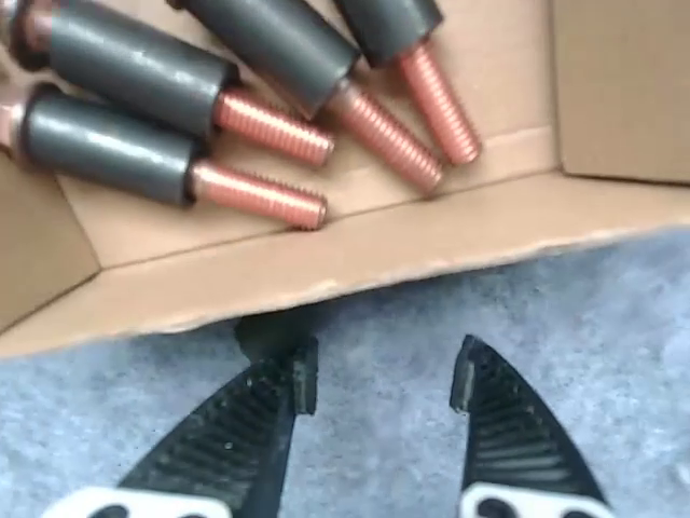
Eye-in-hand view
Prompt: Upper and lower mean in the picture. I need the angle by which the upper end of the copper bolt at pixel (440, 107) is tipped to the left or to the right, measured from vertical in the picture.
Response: 28° to the left

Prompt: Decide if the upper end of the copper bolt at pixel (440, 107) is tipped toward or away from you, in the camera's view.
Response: toward me

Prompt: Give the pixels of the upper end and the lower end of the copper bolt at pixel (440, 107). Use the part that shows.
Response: (410, 48) and (469, 162)

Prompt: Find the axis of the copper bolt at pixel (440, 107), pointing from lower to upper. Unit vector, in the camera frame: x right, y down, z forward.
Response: x=-0.53, y=-0.78, z=-0.32

